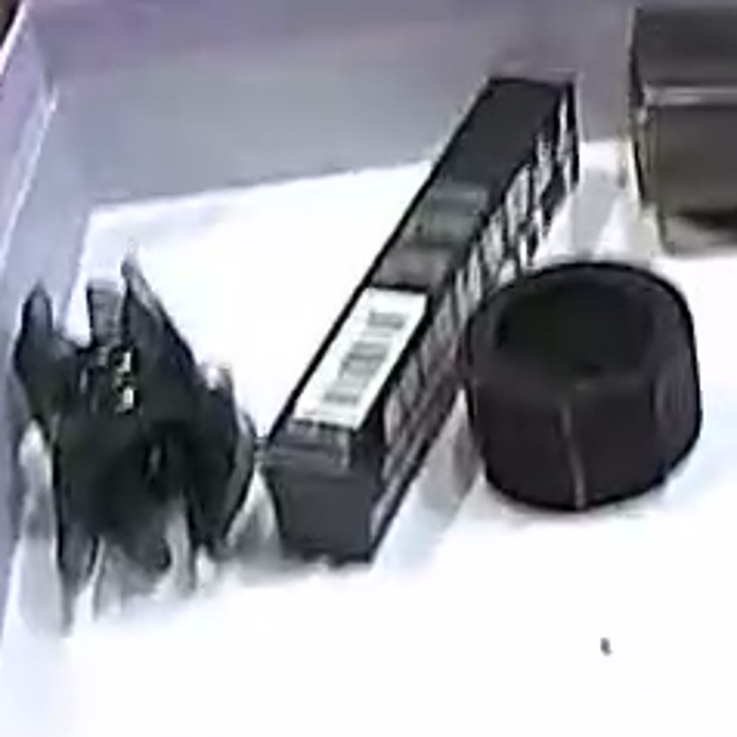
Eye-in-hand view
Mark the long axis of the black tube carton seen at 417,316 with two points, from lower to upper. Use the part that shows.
290,556 and 553,80
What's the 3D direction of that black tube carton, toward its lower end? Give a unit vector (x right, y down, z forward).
[-0.38, 0.67, -0.63]
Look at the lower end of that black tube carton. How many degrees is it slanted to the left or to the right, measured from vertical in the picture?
29° left
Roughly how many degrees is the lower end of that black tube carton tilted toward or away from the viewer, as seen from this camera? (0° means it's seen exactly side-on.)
42° toward
